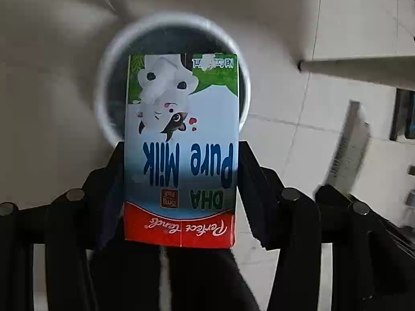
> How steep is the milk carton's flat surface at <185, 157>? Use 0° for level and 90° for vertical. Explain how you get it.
Normal (right, down, forward): (0.06, 0.11, -0.99)
Up: (0.30, 0.35, -0.89)
Result: 21°
